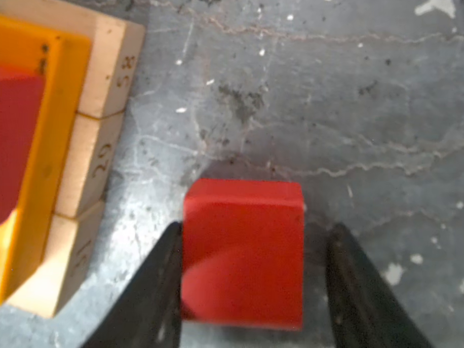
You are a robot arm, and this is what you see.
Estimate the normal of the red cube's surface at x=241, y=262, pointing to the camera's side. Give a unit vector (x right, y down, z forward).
[-0.09, 0.29, -0.95]
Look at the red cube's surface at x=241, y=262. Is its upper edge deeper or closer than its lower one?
closer
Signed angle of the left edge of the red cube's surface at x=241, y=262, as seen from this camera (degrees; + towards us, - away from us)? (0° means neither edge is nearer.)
-4
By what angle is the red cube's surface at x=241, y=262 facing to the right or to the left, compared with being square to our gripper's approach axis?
2° left
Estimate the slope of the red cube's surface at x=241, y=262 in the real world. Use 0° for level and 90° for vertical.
2°
